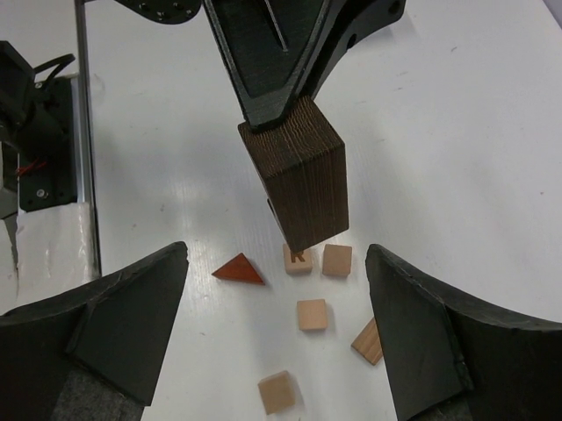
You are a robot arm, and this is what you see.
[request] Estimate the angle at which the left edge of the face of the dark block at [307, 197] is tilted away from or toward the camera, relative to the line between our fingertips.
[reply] Toward by 18 deg
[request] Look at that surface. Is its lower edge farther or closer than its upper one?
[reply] Farther
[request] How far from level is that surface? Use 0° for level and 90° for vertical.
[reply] 71 deg
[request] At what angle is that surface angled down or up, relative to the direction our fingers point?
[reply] Down by 1 deg
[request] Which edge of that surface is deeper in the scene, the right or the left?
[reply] Right
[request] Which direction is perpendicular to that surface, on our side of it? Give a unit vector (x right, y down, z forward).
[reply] x=0.29, y=0.74, z=-0.60
